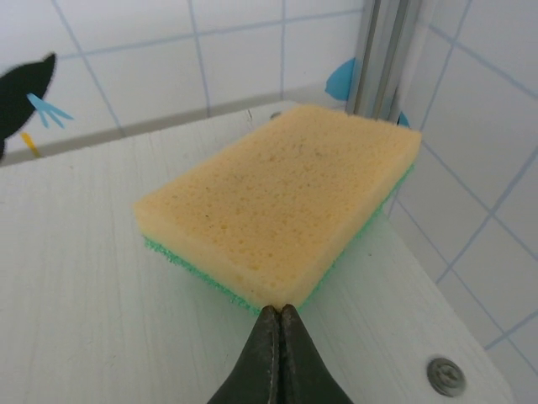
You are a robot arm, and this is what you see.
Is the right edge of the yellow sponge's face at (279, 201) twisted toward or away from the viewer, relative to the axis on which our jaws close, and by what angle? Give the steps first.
Normal (right, down, forward): (-0.03, -0.73, -0.68)
Line between the fingertips: (1.00, -0.01, -0.03)
Result: 0°

